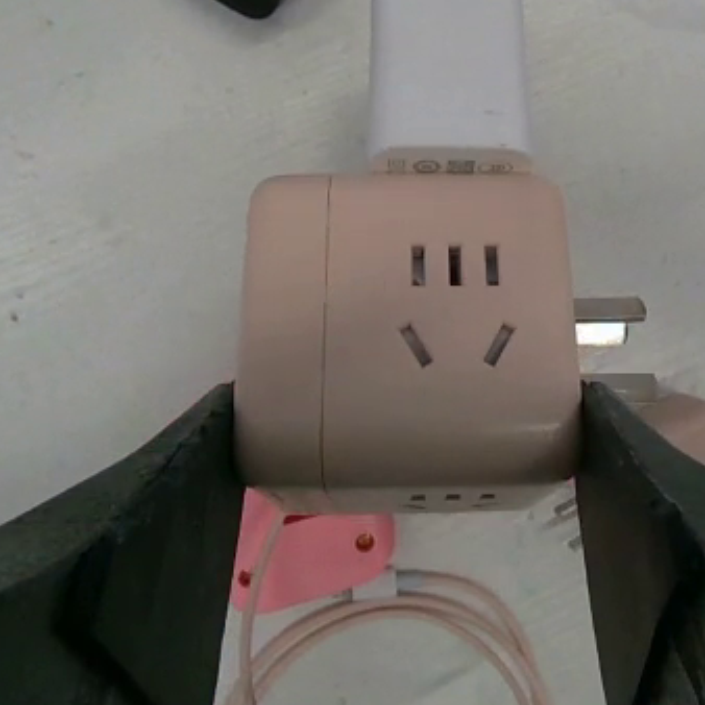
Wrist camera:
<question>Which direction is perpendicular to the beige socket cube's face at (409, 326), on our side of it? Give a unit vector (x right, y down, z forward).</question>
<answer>[-0.07, -0.23, -0.97]</answer>
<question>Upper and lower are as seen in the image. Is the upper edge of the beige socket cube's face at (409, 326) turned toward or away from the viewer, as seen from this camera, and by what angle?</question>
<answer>away by 15°</answer>
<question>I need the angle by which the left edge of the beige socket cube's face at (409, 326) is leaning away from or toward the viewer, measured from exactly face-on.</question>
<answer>0°</answer>
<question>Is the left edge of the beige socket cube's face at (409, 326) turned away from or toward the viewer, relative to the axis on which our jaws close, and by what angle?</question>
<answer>toward by 3°</answer>
